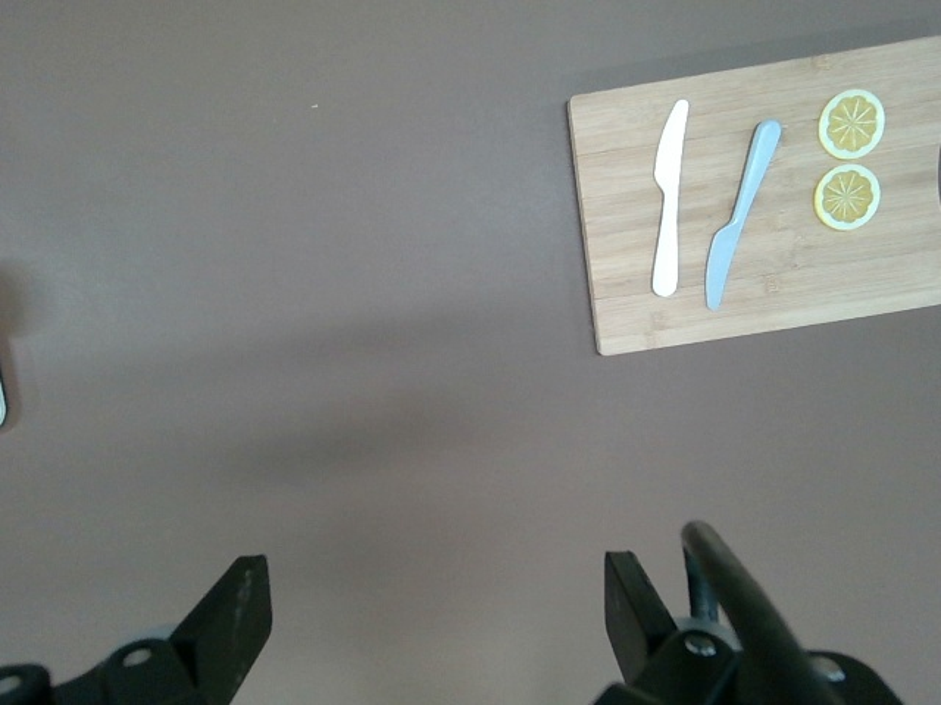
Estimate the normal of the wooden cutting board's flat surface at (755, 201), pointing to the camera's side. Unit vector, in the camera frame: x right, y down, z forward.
[-0.01, 0.18, -0.98]

